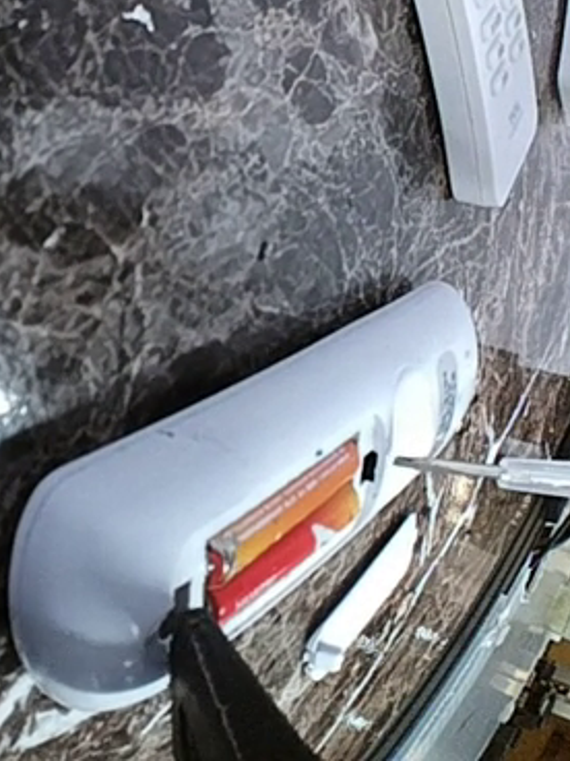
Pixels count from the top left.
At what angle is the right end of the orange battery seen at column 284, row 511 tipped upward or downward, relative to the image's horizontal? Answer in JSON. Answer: {"direction": "up", "degrees": 38}
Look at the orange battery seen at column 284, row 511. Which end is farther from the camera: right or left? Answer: The right end
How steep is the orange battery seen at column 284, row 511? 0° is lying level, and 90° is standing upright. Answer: 1 deg
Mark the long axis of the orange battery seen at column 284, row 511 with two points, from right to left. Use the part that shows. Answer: column 361, row 448 and column 203, row 572
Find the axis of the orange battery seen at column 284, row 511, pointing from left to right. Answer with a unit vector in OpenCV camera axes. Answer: x=0.56, y=-0.33, z=0.76
